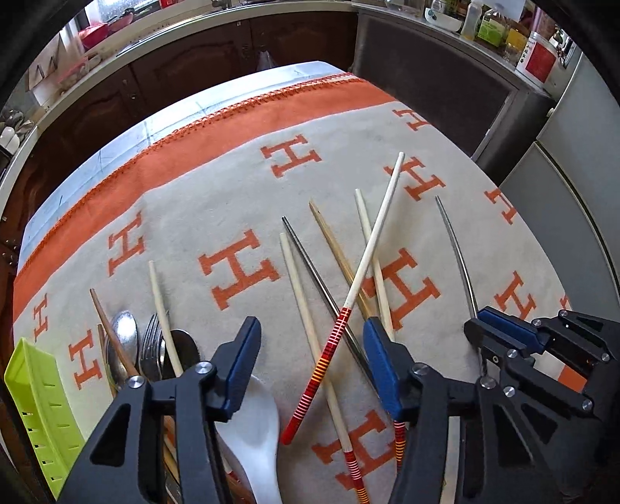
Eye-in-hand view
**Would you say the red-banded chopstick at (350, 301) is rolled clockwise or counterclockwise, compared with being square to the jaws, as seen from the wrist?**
clockwise

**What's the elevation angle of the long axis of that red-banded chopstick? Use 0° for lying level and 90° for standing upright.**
2 degrees

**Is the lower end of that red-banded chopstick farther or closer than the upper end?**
closer

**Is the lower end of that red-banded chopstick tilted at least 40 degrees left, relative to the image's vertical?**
nope

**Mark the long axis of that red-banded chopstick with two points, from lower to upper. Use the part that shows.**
(283, 443) and (401, 152)

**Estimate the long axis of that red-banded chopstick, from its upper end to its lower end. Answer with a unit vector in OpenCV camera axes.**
(-0.41, 0.81, -0.42)

